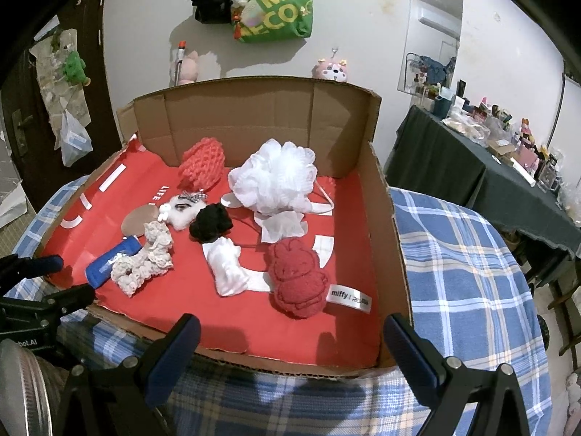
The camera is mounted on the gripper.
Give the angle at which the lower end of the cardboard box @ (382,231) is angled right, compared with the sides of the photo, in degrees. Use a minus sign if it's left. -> 10
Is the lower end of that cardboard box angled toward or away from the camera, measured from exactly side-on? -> Toward the camera.
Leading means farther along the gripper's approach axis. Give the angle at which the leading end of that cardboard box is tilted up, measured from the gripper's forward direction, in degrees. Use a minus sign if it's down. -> 37
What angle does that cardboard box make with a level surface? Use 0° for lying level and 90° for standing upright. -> 1 degree.
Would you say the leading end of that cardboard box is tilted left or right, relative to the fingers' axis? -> Right.
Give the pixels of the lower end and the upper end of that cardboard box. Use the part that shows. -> (393,322) and (361,142)
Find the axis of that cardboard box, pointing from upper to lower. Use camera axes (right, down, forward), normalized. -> x=-0.14, y=0.68, z=-0.72
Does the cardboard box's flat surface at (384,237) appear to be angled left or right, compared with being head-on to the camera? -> Left.
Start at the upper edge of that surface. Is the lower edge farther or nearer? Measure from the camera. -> Nearer.
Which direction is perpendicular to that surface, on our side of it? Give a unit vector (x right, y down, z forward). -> x=-0.99, y=-0.15, z=0.05
